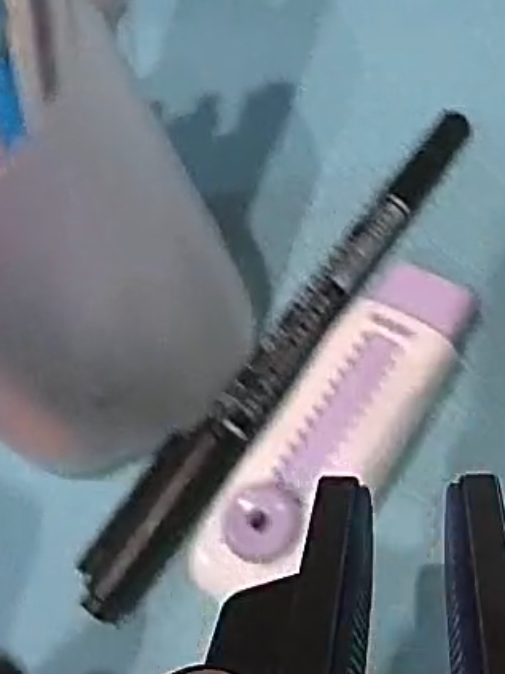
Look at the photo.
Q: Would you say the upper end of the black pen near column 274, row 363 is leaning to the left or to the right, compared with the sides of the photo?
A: right
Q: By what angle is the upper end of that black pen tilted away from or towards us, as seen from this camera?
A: away by 14 degrees
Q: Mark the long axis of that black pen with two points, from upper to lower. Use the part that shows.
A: column 463, row 115 and column 88, row 612
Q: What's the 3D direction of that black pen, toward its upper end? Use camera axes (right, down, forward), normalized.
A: (0.60, -0.77, 0.22)
